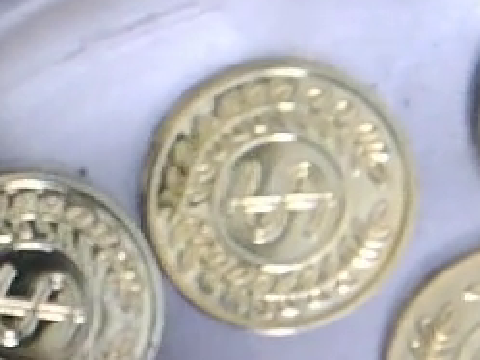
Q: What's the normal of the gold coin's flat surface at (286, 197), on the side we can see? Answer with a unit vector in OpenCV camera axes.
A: [0.16, 0.01, -0.99]
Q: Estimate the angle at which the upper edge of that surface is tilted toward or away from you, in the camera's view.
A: 1 degree toward
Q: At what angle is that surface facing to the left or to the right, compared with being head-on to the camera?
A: 12 degrees right
